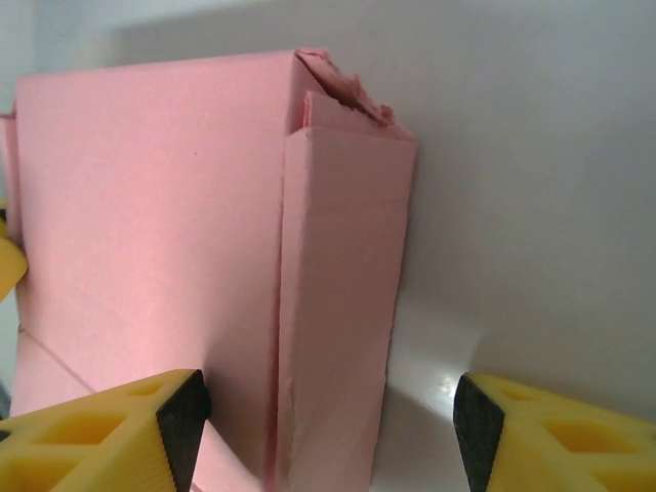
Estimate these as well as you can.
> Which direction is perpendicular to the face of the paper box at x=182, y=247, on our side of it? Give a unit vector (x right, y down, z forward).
(-0.60, 0.10, -0.79)
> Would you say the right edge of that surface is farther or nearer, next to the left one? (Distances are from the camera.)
Nearer.
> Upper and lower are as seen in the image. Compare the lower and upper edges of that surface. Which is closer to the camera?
The upper edge.
